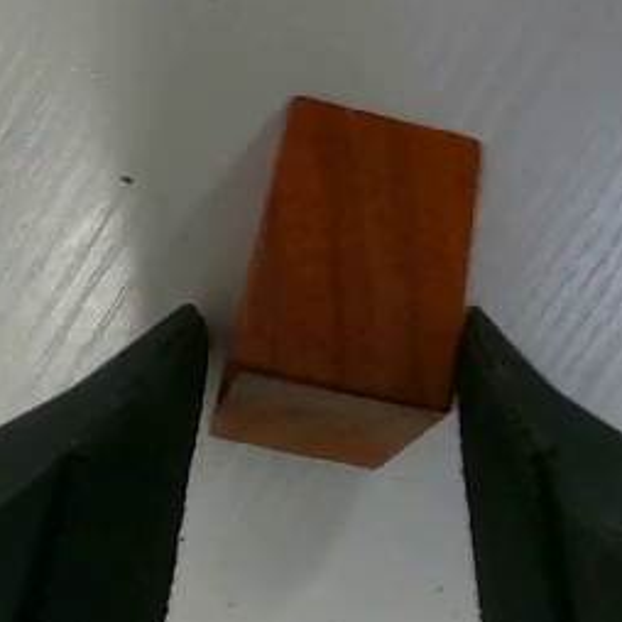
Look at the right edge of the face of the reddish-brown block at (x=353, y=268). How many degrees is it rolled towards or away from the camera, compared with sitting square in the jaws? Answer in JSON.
{"direction": "away", "degrees": 8}

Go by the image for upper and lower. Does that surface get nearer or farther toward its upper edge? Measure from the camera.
farther

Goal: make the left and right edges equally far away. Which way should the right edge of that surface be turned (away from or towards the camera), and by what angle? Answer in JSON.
{"turn": "towards", "degrees": 8}

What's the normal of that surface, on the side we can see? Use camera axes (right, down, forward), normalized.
(0.09, -0.26, -0.96)

